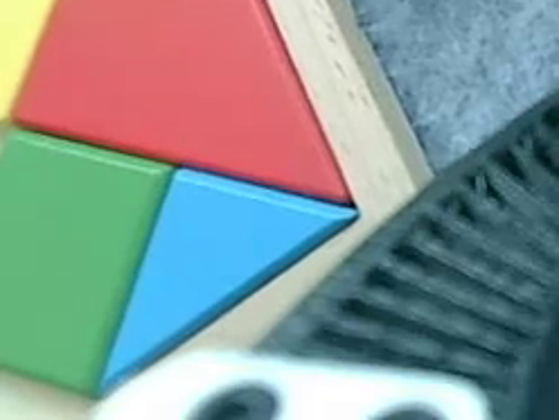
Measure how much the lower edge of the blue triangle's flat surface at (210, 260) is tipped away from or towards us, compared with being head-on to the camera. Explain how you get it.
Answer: Normal (right, down, forward): x=-0.58, y=-0.07, z=-0.81
Result: 3 degrees towards.
